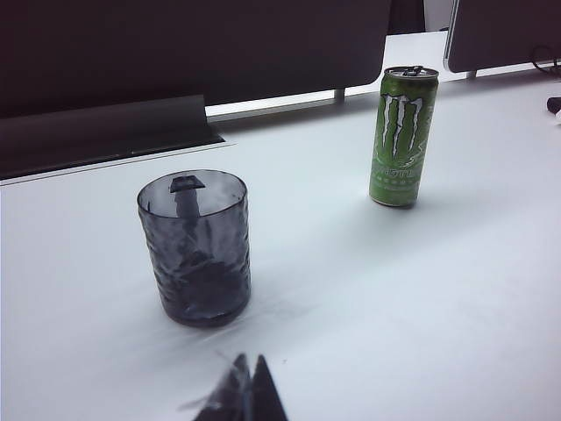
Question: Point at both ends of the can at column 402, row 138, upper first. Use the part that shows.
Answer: column 415, row 65 and column 389, row 205

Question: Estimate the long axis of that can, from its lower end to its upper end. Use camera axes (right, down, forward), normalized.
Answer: x=0.01, y=-0.85, z=-0.52

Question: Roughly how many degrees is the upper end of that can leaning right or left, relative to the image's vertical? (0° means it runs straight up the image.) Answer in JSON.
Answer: {"direction": "right", "degrees": 11}

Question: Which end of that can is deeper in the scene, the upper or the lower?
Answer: lower

